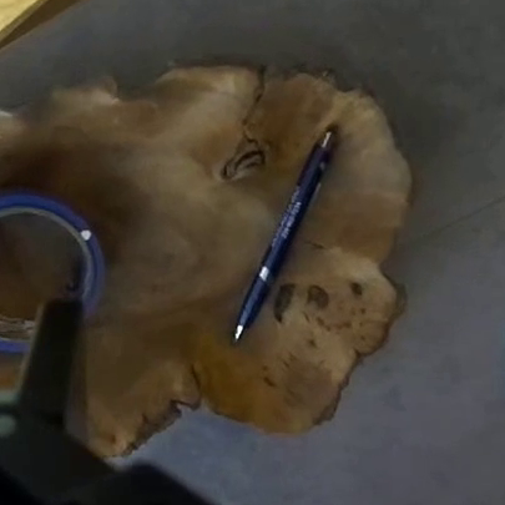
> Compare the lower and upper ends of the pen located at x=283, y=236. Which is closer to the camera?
the upper end
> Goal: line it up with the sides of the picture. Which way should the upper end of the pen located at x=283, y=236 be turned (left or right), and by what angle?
turn it 25° left
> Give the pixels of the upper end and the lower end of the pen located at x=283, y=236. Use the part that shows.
x=334, y=128 and x=233, y=342
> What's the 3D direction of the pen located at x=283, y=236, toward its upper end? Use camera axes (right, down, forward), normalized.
(0.38, -0.83, -0.41)
